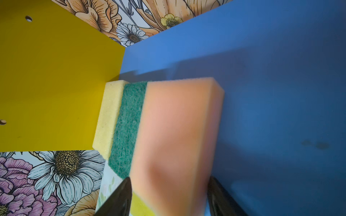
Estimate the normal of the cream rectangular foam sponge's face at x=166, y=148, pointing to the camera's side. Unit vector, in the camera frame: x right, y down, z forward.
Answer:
[-0.58, -0.22, -0.78]
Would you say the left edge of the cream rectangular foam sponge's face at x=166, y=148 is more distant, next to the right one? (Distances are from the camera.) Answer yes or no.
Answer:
Yes
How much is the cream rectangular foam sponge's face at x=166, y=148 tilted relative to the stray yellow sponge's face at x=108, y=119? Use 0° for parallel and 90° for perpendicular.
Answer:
3 degrees
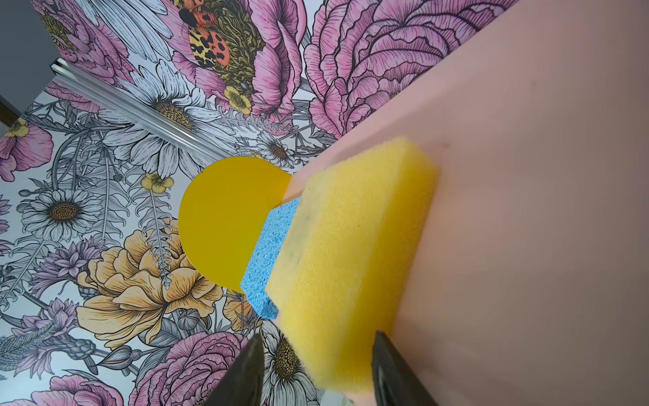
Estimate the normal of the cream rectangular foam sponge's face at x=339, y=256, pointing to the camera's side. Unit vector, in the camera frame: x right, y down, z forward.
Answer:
[-0.80, -0.41, -0.44]
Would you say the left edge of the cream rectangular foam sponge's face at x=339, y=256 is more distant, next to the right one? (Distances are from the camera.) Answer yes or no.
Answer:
Yes
